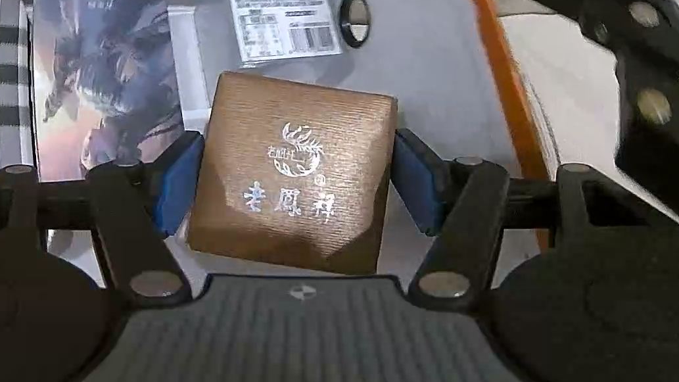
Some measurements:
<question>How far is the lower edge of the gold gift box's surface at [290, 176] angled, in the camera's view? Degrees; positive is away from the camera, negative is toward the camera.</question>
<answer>-7</answer>
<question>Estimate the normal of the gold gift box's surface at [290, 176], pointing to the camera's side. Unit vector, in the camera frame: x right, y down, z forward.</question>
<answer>x=0.09, y=-0.10, z=-0.99</answer>
